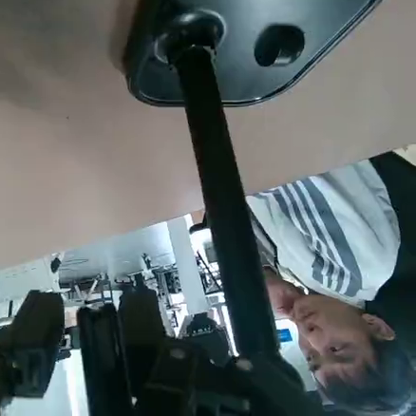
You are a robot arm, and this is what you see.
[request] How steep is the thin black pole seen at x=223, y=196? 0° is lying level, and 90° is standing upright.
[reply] 86°.
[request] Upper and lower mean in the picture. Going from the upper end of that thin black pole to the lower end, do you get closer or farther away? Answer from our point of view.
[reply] Closer.
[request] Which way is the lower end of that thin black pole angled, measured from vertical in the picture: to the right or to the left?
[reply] Right.
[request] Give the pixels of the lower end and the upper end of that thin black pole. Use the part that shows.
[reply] x=258, y=354 and x=189, y=47
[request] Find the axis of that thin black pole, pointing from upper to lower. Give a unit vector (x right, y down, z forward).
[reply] (0.19, 0.96, -0.22)
